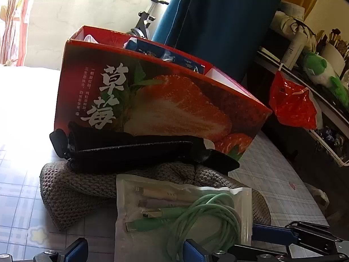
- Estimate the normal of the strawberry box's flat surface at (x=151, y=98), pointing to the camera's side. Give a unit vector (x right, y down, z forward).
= x=0.27, y=0.54, z=-0.79
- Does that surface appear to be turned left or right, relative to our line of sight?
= Right.
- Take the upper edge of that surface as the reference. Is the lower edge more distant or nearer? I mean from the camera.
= More distant.
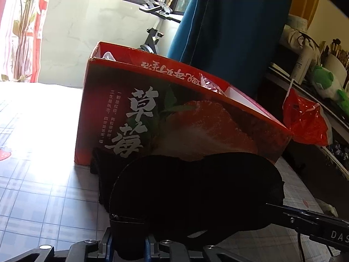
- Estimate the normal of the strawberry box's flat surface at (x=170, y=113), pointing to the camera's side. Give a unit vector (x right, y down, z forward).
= x=0.26, y=0.48, z=-0.84
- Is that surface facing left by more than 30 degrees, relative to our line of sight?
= No.
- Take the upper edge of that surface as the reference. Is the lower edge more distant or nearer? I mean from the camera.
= More distant.
